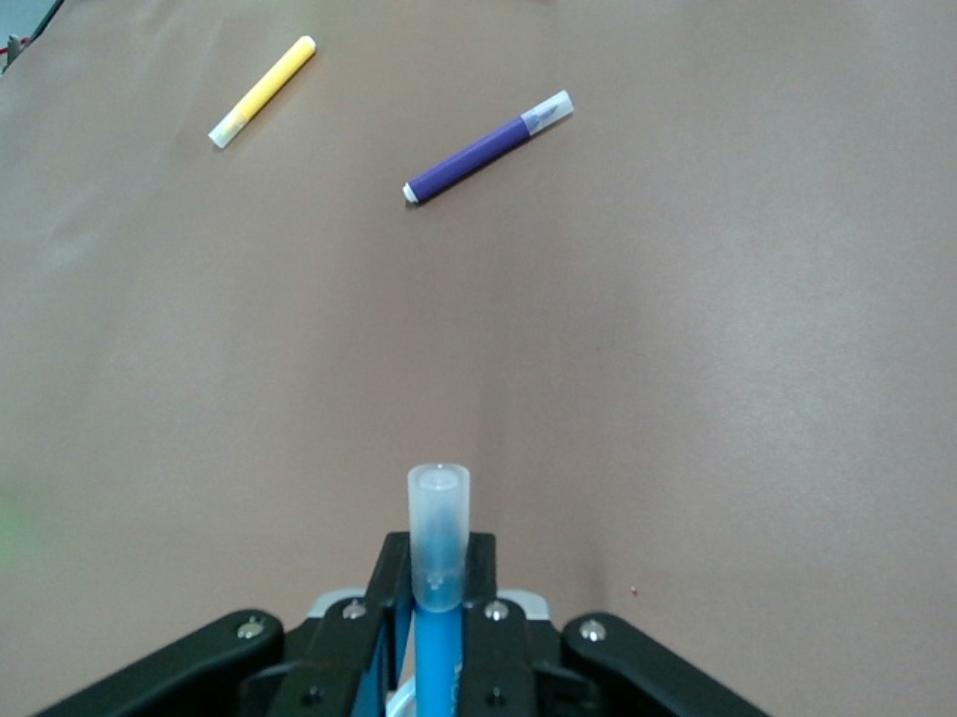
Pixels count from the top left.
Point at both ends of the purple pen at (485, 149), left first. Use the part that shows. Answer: (406, 198) and (570, 98)
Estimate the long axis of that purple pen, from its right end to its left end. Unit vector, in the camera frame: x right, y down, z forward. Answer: x=-0.86, y=0.50, z=0.06
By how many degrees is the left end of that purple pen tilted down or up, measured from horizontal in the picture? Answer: 31 degrees down
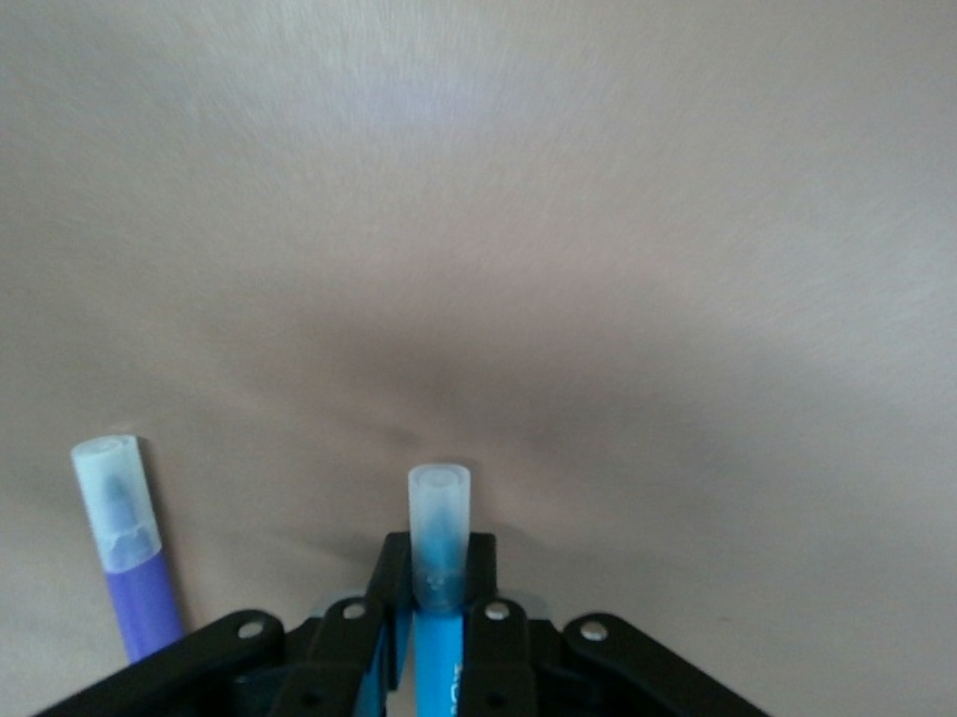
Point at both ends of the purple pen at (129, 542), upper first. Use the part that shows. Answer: (101, 437) and (159, 650)
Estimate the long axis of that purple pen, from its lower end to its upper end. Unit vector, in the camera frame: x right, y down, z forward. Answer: x=-0.13, y=-0.97, z=-0.19
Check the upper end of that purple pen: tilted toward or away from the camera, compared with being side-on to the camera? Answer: toward the camera
